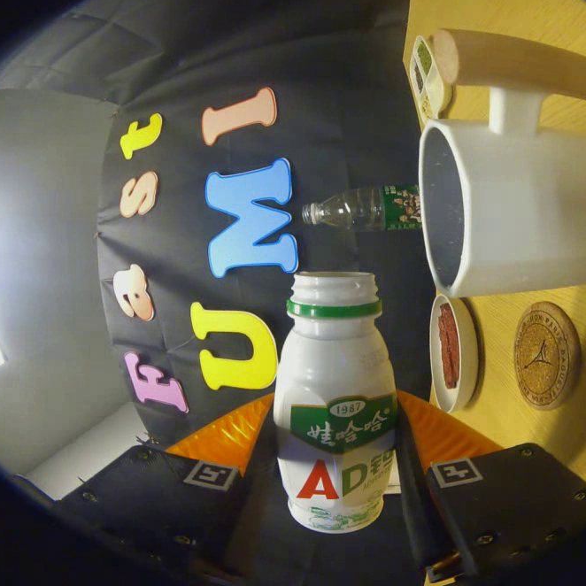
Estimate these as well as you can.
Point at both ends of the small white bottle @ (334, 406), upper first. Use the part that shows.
(337, 271) and (331, 534)
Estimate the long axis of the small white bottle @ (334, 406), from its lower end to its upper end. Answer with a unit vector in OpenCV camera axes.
x=0.03, y=-1.00, z=0.04
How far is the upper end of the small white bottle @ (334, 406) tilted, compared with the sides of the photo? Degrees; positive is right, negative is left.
1
